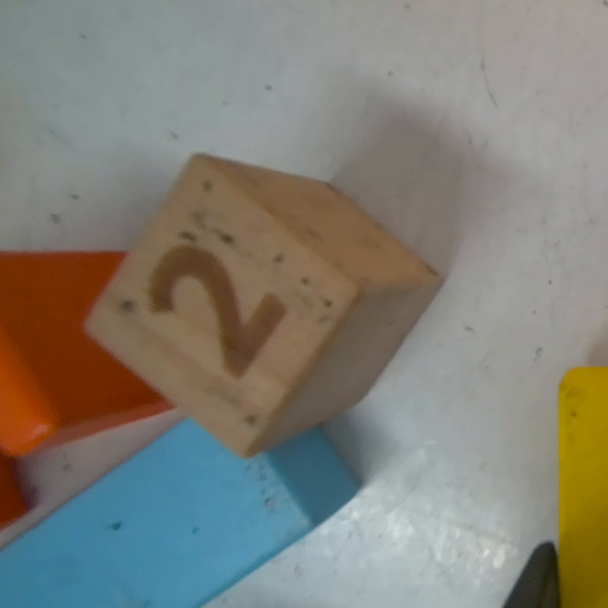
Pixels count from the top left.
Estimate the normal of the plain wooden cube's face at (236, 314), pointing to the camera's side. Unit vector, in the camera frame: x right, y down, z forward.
[-0.56, 0.09, -0.83]
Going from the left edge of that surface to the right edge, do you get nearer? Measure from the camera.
Yes.
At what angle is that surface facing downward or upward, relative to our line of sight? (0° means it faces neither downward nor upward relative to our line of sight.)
Downward by 8°.
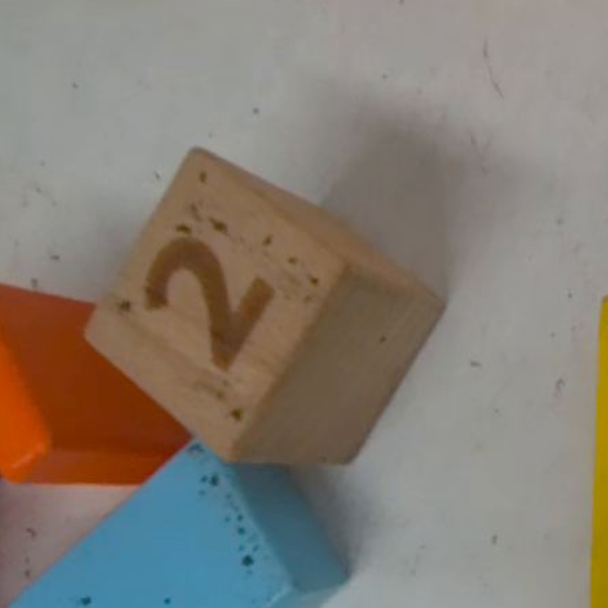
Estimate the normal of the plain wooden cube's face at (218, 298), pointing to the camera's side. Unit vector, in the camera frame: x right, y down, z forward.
[-0.53, -0.15, -0.83]
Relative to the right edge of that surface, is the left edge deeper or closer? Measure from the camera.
Deeper.
